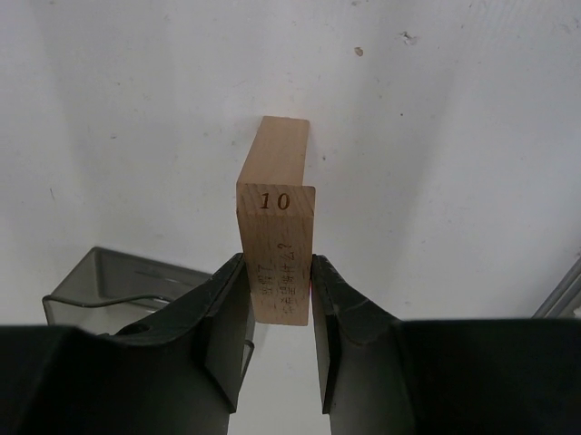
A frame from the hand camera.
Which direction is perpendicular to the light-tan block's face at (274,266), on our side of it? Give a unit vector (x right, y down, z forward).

(-0.07, 0.65, -0.76)

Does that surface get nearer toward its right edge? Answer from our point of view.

yes

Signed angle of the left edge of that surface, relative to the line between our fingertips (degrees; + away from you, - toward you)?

4

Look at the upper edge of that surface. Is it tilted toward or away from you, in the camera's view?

toward

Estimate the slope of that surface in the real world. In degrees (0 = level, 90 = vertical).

5°

